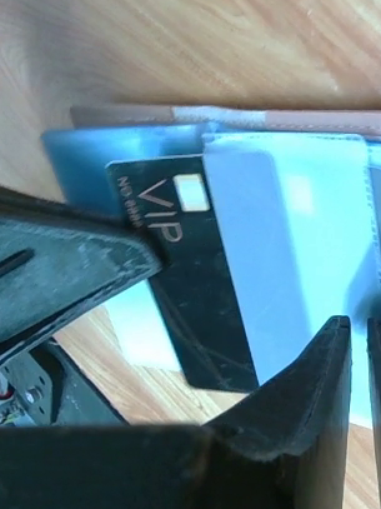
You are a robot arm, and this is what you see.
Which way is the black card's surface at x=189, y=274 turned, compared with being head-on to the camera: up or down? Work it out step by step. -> Normal (right, down, forward): (-0.61, 0.45, -0.65)
Result: Down.
